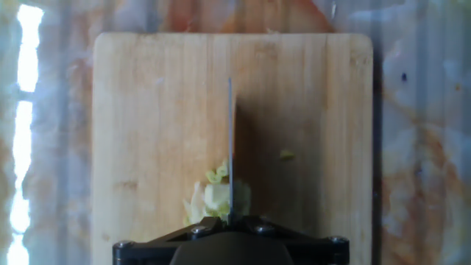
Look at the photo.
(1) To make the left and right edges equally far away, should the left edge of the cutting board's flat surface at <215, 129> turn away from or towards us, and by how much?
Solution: Turn it towards us by 5 degrees.
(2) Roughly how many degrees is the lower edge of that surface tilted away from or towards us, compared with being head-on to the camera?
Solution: 0 degrees.
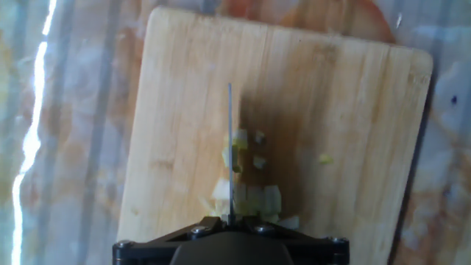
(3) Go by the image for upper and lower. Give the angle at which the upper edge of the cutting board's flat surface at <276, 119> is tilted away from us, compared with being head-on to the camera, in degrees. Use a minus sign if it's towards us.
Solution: -5
